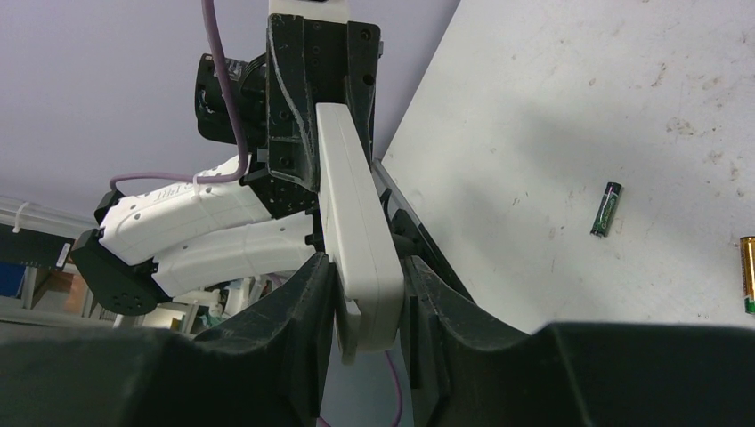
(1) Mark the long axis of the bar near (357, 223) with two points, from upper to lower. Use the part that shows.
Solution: (327, 102) and (388, 346)
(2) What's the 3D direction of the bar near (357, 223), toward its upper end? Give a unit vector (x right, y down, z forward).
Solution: [-0.20, -0.64, 0.74]
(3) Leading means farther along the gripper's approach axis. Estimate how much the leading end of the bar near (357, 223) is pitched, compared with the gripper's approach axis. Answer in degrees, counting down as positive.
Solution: 9
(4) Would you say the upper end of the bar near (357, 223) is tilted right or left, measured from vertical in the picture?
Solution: left
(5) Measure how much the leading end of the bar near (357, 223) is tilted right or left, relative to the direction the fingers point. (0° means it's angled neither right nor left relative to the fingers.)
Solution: left by 11 degrees
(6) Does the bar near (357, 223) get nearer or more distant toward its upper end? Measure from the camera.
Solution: more distant
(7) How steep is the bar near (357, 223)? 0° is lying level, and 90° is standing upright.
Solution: 3 degrees
